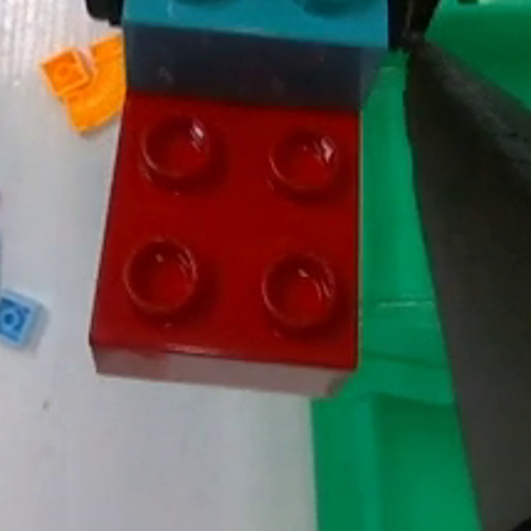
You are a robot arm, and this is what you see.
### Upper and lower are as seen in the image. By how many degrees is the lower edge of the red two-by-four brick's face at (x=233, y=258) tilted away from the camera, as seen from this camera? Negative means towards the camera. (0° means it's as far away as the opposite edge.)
-12

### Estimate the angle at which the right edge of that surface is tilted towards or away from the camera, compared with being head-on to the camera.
Away from the camera by 3°

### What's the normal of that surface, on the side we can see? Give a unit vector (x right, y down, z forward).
x=0.09, y=-0.21, z=-0.97

